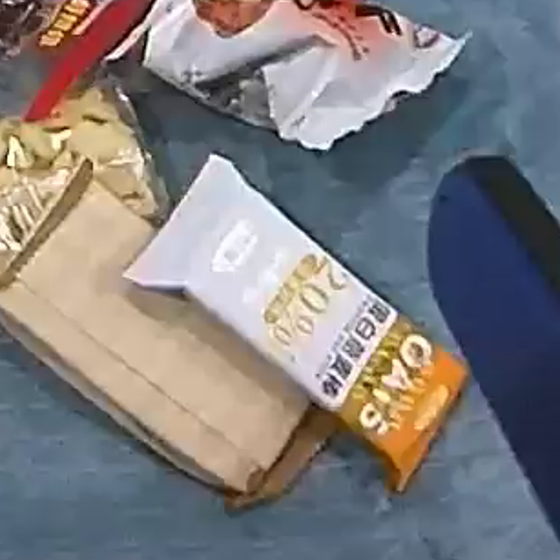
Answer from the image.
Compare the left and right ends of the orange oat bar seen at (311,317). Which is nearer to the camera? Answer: Left
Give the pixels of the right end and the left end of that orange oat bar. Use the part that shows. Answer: (450,433) and (172,198)
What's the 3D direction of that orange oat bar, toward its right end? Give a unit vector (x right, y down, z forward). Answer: (0.73, 0.64, 0.23)
